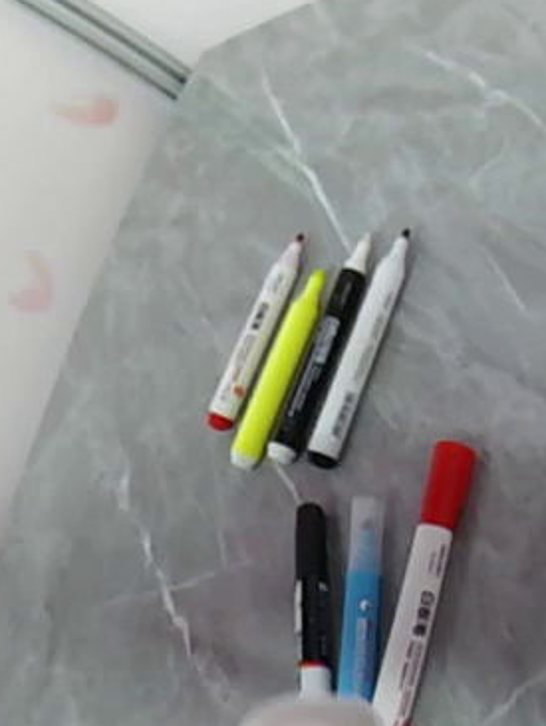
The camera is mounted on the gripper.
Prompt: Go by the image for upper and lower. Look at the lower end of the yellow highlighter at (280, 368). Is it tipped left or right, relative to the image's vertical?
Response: Left

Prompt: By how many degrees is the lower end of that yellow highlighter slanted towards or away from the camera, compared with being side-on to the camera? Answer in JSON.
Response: {"direction": "towards", "degrees": 14}

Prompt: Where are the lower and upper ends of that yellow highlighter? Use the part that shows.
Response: (241, 467) and (319, 270)

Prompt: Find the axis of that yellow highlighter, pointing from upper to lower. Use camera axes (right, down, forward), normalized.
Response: (-0.35, 0.91, -0.24)

